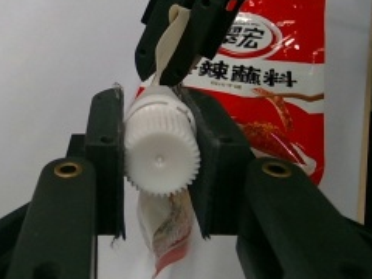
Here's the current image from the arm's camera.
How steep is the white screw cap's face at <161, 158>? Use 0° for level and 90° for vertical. 47 degrees
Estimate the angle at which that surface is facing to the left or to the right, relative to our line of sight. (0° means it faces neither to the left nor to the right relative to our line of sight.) right by 5 degrees
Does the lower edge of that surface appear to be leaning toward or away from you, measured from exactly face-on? away
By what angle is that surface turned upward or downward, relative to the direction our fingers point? up by 7 degrees
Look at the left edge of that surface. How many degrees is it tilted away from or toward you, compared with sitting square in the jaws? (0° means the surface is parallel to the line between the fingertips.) away by 3 degrees
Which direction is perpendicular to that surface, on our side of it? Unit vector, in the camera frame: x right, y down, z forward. [0.15, 0.30, -0.94]
